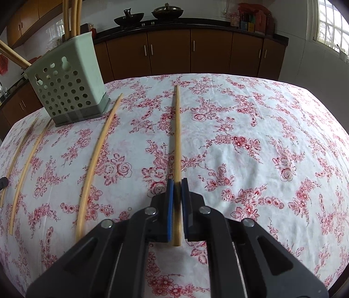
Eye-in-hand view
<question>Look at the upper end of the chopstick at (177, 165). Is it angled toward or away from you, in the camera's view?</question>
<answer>away</answer>
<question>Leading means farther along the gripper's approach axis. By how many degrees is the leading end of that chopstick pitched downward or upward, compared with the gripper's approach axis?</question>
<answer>35 degrees up</answer>
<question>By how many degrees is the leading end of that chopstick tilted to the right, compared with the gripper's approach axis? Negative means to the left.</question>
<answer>0</answer>
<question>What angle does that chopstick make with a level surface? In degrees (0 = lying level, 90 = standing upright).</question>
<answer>1 degree</answer>
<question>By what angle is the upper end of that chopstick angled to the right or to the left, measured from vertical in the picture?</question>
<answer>0 degrees</answer>
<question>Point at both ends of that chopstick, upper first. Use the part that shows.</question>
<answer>(177, 84) and (177, 246)</answer>
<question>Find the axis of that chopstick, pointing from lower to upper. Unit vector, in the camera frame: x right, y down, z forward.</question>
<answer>[0.02, -0.76, 0.65]</answer>
